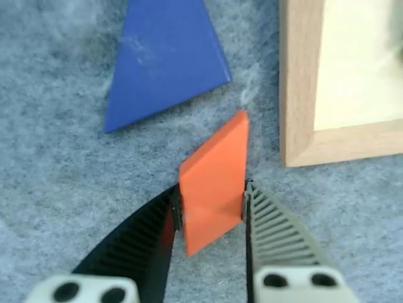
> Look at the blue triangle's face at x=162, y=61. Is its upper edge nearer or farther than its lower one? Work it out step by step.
Normal (right, down, forward): (0.03, 0.56, -0.83)
Result: nearer
